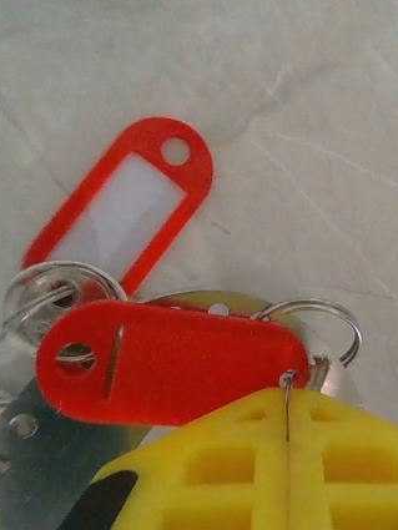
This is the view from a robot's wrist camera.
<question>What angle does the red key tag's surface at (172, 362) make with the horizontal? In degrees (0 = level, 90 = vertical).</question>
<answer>8 deg</answer>
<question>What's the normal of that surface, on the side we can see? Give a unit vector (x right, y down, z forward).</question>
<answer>(0.02, 0.04, -1.00)</answer>
